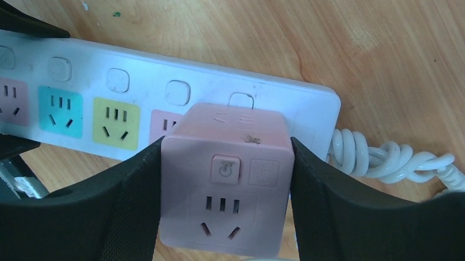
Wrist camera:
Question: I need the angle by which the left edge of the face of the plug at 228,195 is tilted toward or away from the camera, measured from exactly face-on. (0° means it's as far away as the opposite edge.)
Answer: away by 6 degrees

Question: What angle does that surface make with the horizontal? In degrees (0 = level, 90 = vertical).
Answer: 7 degrees

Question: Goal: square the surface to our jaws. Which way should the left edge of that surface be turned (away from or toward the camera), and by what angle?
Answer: turn it toward the camera by 2 degrees

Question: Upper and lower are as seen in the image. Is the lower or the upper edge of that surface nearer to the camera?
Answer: upper

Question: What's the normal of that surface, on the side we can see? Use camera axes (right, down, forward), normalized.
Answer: x=-0.07, y=0.24, z=-0.97

